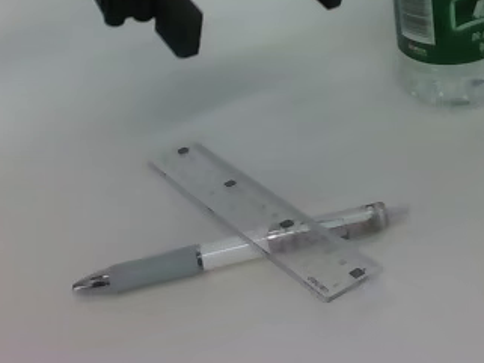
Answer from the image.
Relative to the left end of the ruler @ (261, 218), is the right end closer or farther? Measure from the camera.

Closer.

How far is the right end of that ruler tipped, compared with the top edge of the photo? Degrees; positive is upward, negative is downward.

-37

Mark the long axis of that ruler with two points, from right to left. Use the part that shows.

(363, 296) and (164, 145)

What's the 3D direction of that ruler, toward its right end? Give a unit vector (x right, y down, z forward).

[0.55, 0.39, -0.74]

